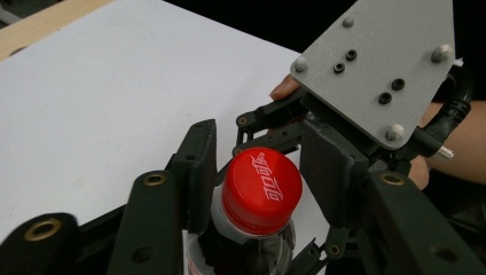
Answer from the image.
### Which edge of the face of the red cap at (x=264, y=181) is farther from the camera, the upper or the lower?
Upper

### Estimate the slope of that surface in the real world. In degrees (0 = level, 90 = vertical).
3 deg

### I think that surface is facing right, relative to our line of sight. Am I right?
Yes

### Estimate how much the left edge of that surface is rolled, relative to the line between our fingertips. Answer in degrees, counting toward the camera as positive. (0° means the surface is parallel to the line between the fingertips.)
11

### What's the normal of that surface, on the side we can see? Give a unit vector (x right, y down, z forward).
[0.19, -0.60, -0.77]

